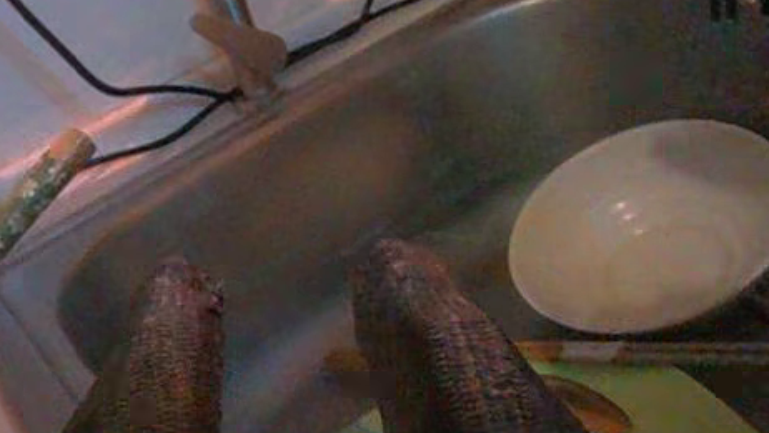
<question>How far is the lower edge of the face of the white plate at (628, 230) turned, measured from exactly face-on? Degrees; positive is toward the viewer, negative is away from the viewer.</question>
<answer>32</answer>
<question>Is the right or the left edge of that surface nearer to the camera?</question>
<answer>right</answer>
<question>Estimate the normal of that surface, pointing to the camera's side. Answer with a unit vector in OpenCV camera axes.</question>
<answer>[-0.58, -0.51, -0.64]</answer>
